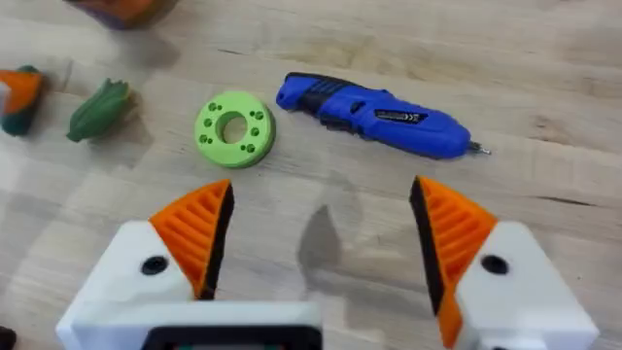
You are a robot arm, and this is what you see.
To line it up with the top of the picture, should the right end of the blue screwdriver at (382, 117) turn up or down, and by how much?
turn it up by 19 degrees
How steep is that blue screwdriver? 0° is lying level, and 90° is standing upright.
2 degrees
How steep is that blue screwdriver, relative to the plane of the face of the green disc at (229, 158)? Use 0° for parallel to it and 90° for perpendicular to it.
2 degrees
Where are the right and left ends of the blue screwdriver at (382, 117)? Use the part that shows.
(490, 155) and (281, 82)
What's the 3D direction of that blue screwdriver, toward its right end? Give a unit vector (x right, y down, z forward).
(0.90, 0.37, -0.23)
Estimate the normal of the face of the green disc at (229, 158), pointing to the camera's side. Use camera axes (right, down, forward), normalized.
(-0.15, -0.17, -0.97)
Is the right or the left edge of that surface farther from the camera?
left
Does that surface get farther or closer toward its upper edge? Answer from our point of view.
farther
